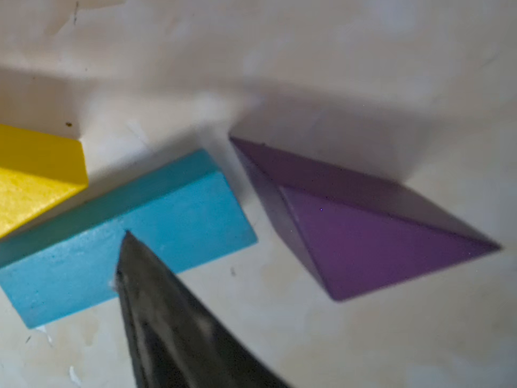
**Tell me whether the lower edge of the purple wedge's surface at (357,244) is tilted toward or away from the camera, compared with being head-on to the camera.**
away from the camera

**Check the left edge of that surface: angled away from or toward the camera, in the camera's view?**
toward the camera

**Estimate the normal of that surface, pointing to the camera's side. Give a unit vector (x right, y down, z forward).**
[0.40, 0.48, -0.78]

